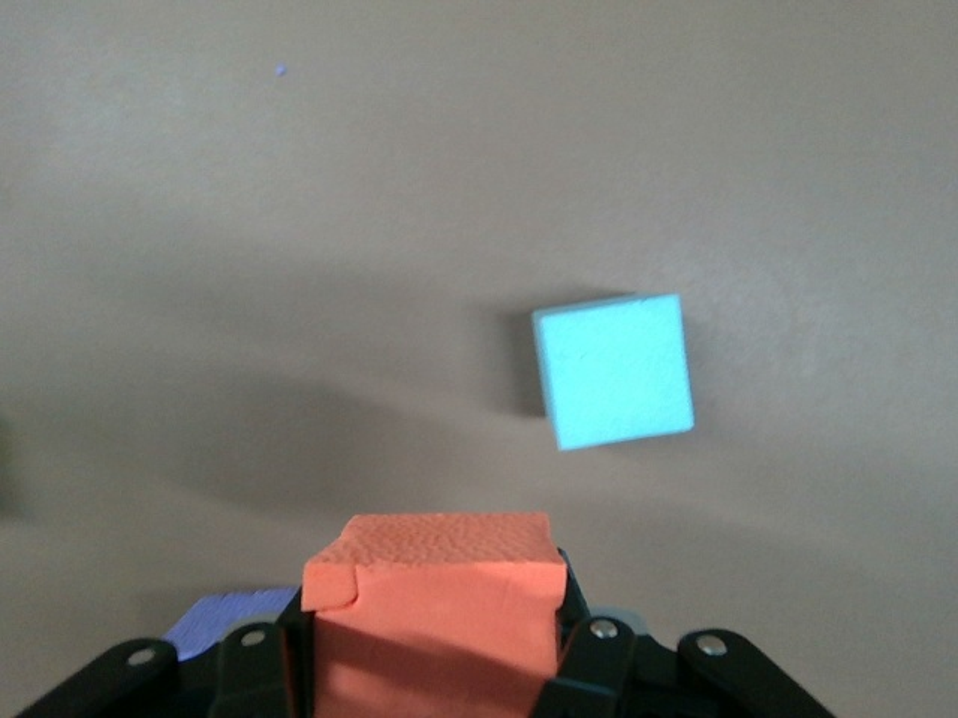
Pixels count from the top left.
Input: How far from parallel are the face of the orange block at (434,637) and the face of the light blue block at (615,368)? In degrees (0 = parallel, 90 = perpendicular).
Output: 11 deg
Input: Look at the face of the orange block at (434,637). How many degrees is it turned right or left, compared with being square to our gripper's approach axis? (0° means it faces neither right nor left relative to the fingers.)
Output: left by 1 deg
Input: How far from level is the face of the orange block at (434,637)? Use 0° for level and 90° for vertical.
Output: 11 deg
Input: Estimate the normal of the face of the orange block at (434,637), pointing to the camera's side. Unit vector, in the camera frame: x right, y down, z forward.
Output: (-0.01, -0.08, -1.00)
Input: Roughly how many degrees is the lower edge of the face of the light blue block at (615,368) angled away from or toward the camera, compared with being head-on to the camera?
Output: away by 8 deg
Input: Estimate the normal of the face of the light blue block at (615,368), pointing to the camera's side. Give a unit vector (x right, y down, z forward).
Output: (-0.06, 0.12, -0.99)
